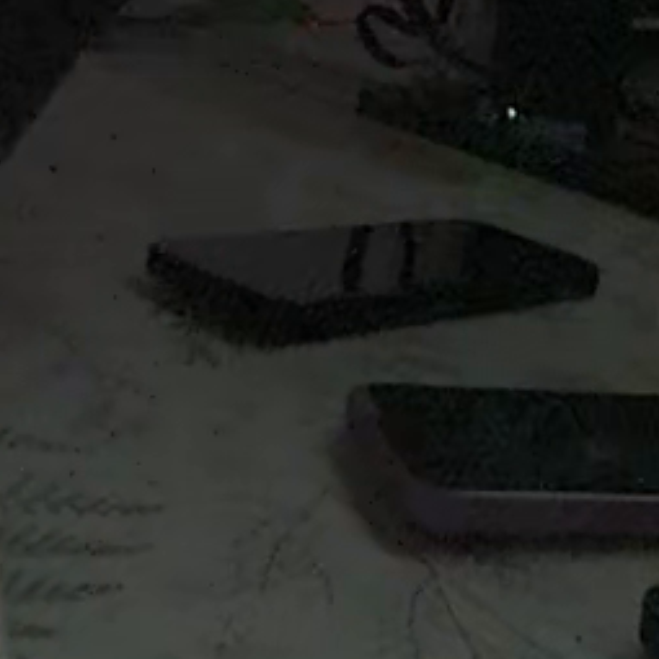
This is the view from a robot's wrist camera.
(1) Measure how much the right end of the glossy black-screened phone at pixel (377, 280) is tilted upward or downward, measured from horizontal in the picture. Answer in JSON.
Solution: {"direction": "up", "degrees": 4}
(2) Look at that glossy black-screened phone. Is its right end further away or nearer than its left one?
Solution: Nearer
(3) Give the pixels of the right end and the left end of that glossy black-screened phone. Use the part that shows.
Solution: (600, 264) and (145, 297)
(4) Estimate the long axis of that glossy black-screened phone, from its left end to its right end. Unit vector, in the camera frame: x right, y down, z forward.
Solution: (0.91, -0.02, -0.41)
